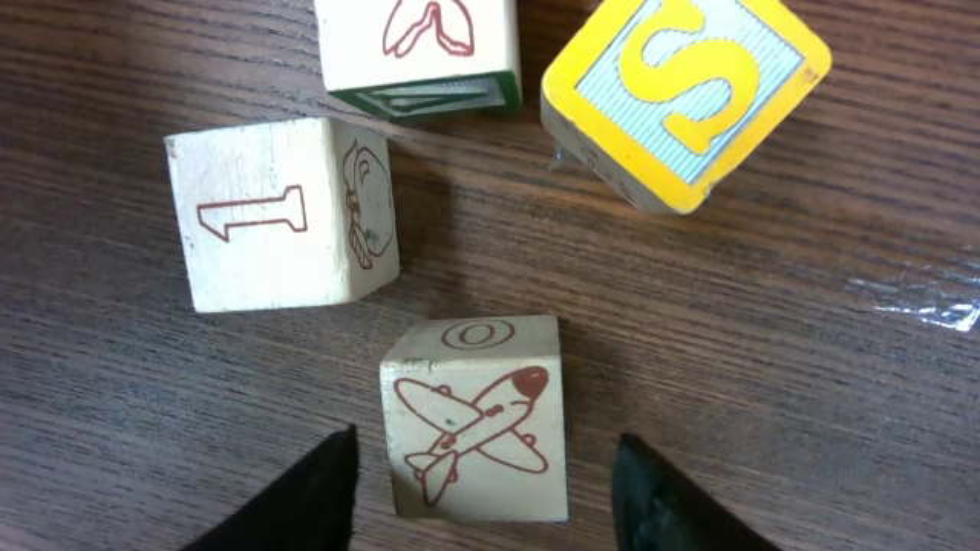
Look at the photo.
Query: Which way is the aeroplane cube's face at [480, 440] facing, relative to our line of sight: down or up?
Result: down
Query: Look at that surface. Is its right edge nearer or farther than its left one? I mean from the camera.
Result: nearer
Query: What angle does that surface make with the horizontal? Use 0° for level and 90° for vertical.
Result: 1 deg
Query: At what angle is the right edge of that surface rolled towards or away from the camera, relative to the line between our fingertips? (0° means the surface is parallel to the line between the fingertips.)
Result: 7 deg towards
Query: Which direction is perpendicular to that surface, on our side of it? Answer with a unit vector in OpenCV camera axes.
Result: (-0.11, 0.13, -0.98)
